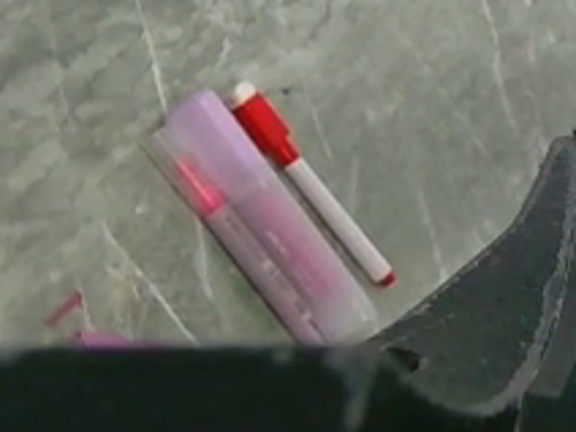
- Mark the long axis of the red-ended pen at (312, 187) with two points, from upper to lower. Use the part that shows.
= (233, 87) and (390, 285)
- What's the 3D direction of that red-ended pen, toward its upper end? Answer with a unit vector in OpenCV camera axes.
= (-0.60, -0.76, -0.25)
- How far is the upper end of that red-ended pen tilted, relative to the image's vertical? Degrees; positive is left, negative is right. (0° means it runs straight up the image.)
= 38
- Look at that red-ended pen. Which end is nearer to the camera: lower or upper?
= The upper end.
